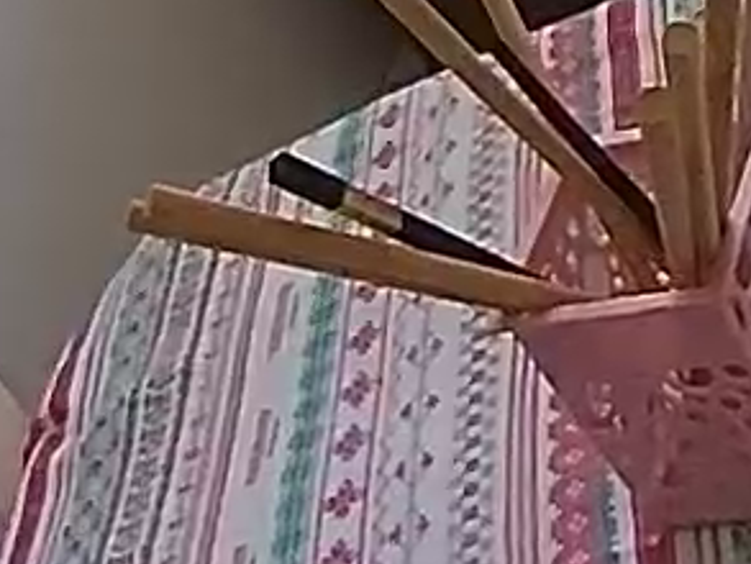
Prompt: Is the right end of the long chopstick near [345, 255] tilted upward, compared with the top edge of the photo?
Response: Nope

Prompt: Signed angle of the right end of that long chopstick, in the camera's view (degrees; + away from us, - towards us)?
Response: 24

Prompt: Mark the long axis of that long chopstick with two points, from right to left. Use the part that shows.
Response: [564, 302] and [130, 204]

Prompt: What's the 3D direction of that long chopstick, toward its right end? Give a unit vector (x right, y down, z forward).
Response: x=0.89, y=0.17, z=0.42

